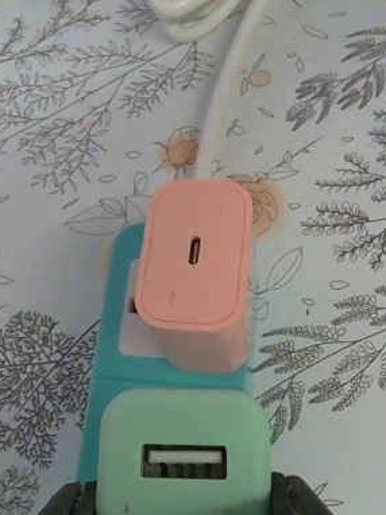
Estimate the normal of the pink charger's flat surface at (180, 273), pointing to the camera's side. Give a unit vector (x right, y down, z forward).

(-0.08, -0.42, -0.90)

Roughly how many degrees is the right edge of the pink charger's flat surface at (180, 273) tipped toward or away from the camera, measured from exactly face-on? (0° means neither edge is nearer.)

6 deg toward the camera

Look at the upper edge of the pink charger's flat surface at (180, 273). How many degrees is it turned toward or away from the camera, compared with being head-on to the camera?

23 deg away from the camera

